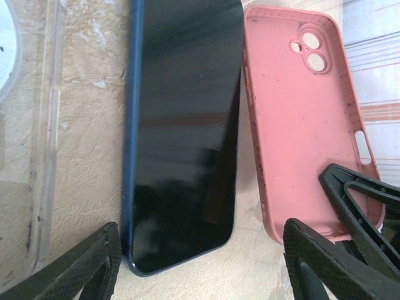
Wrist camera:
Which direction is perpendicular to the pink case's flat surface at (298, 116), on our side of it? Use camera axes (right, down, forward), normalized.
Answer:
[0.22, -0.25, -0.94]
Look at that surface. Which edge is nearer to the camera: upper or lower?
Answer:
lower
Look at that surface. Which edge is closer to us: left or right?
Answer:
left
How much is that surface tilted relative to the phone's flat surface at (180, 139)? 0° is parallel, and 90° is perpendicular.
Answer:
36 degrees
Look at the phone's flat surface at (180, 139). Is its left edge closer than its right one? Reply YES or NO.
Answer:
YES
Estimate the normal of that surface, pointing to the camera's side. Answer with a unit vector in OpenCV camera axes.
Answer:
[0.71, 0.02, -0.70]
